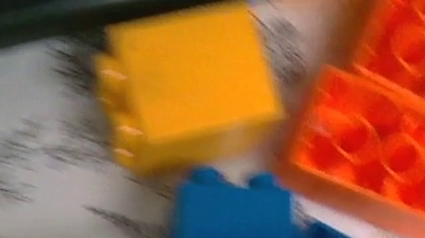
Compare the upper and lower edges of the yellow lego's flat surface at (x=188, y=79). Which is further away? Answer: the upper edge
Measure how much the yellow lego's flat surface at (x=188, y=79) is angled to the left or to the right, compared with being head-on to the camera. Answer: to the right by 10°
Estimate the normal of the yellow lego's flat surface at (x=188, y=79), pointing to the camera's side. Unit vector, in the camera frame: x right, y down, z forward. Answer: (0.21, -0.38, -0.90)
